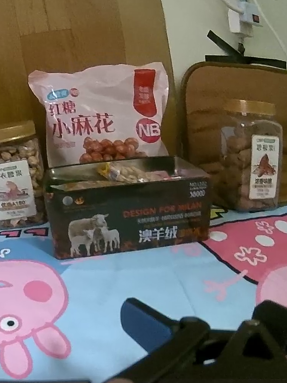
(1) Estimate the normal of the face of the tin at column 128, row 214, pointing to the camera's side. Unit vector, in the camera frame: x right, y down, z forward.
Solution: (0.28, 0.29, -0.91)
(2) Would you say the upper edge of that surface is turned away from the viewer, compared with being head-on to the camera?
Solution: No.
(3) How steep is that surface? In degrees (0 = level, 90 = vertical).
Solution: 86°.
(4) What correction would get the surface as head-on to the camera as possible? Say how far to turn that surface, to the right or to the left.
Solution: Turn it 14° left.
